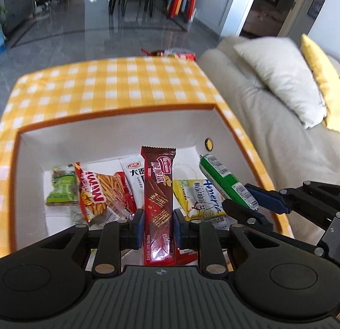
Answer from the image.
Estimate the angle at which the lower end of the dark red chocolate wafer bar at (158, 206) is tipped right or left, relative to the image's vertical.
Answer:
1 degree right
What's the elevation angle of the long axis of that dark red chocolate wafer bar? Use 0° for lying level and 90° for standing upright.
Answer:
4 degrees
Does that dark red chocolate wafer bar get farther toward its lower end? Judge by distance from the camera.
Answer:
no
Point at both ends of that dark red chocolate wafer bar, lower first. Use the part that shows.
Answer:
(159, 265) and (158, 146)
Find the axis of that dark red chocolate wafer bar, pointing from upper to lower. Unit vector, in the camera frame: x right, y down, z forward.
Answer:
x=0.04, y=0.89, z=-0.45
